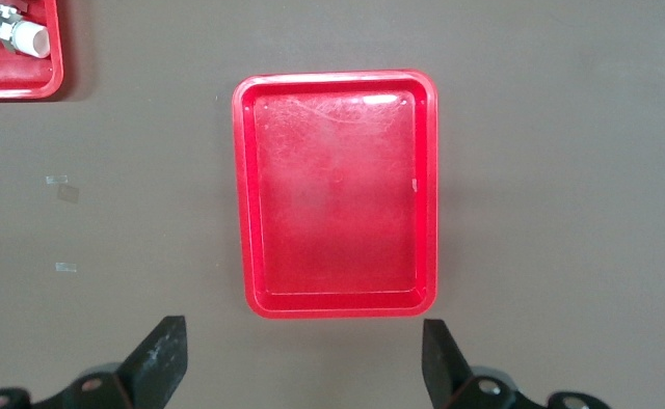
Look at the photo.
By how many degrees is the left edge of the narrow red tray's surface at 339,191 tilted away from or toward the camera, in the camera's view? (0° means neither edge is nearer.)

2 degrees away

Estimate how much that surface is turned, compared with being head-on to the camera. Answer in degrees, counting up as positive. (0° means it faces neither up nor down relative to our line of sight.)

-10

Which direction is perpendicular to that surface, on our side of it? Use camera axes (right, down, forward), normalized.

(-0.04, 0.20, -0.98)

